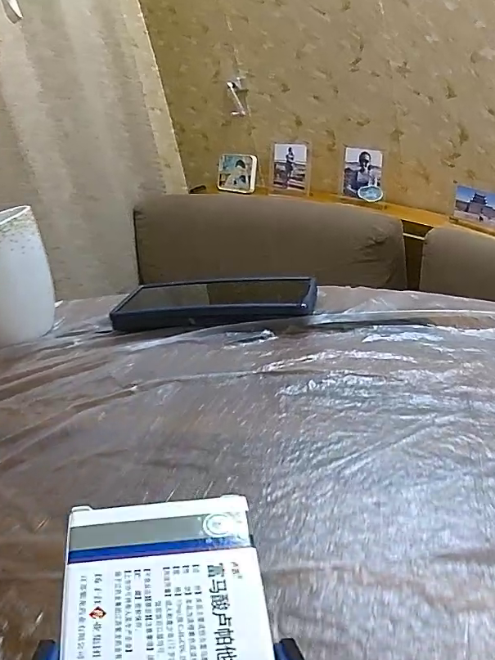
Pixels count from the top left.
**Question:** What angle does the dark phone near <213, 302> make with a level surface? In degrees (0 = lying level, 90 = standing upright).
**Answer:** 2°

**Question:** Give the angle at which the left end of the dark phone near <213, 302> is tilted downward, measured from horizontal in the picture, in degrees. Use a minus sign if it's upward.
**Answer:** 5

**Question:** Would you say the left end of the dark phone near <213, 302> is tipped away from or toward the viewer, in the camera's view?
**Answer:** Away from the viewer

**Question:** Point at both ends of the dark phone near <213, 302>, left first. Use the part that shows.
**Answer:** <110, 315> and <317, 295>

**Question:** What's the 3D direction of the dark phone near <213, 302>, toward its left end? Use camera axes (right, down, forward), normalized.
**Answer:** (-0.98, 0.08, 0.17)

